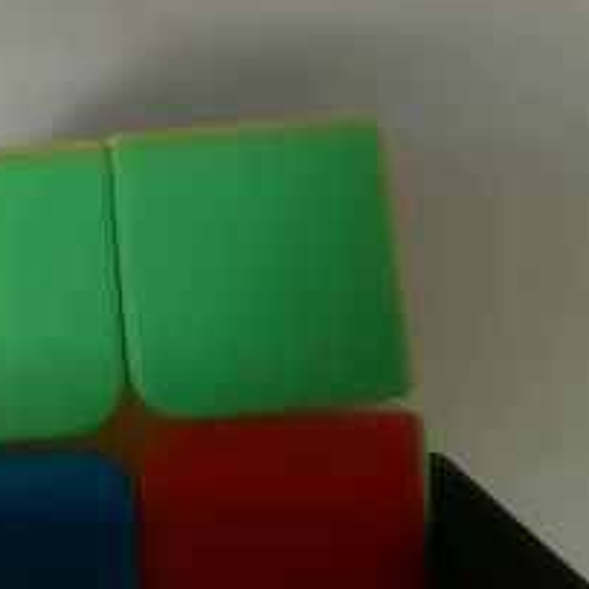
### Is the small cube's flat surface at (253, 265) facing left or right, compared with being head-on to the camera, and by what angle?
8 deg right.

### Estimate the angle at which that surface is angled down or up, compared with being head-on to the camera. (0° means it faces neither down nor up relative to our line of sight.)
5 deg up.

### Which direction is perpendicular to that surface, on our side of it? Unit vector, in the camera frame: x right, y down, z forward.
x=0.17, y=-0.06, z=-0.98

